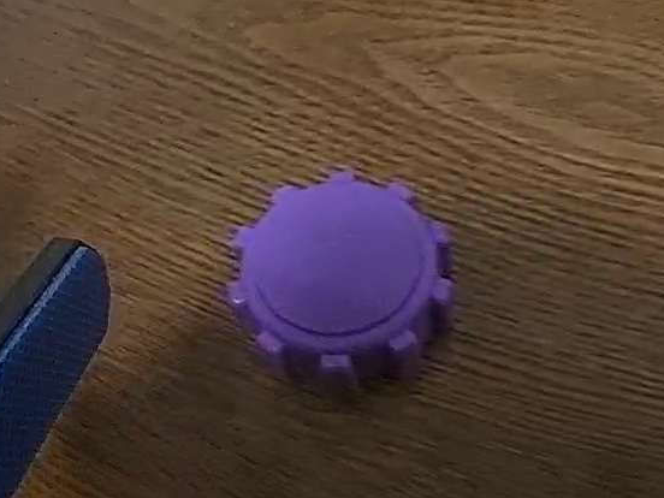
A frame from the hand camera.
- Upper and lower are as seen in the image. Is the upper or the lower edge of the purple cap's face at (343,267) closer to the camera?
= lower
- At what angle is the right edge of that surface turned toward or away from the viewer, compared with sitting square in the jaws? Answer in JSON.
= {"direction": "toward", "degrees": 2}
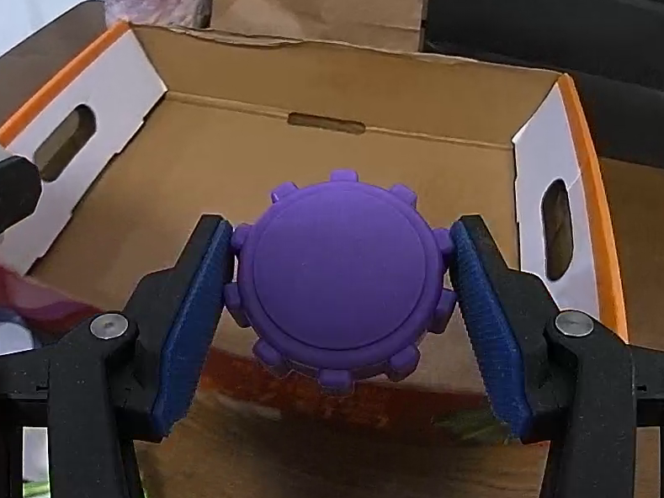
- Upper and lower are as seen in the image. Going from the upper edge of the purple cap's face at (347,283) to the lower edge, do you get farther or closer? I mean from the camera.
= closer
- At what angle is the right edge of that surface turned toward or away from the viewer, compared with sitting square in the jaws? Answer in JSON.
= {"direction": "toward", "degrees": 3}
